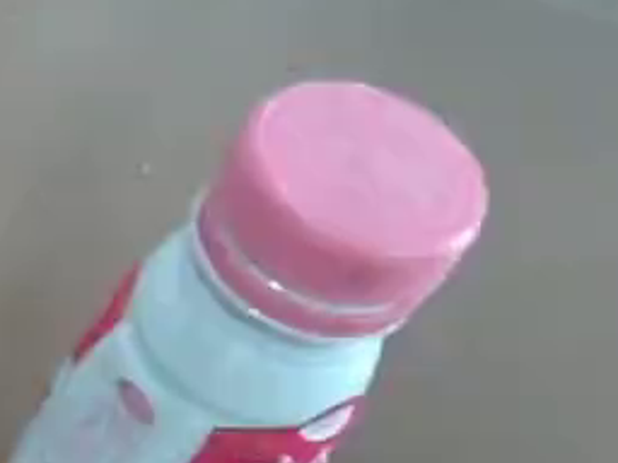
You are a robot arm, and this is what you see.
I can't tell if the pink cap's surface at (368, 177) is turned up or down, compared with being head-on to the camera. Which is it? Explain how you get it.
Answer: Normal (right, down, forward): x=0.43, y=-0.60, z=-0.68
Result: Up.
